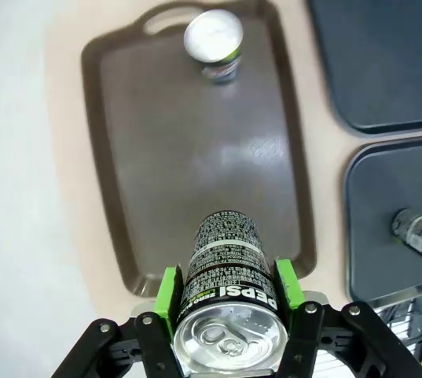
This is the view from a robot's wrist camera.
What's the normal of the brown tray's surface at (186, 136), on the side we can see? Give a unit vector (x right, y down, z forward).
(-0.11, 0.17, -0.98)
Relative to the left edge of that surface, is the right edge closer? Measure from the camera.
yes
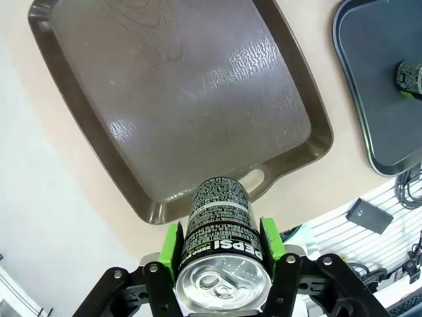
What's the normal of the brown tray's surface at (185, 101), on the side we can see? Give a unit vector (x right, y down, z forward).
(-0.08, 0.39, -0.92)
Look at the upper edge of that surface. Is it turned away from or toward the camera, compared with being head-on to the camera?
toward the camera
